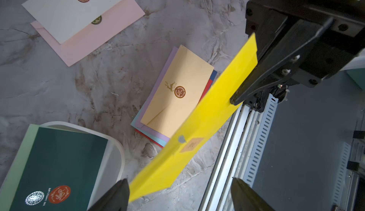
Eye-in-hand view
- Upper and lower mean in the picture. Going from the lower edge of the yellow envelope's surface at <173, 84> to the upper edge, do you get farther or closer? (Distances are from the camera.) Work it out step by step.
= Normal (right, down, forward): x=0.27, y=-0.13, z=-0.95
Result: Farther
